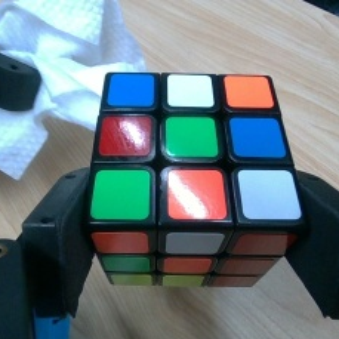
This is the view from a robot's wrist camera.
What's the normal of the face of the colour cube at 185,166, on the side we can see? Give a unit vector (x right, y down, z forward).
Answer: [0.03, -0.55, -0.83]
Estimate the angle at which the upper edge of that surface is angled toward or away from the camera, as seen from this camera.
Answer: Away from the camera by 34 degrees.
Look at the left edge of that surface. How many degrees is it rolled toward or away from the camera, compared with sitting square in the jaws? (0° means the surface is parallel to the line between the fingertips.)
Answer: Away from the camera by 1 degree.
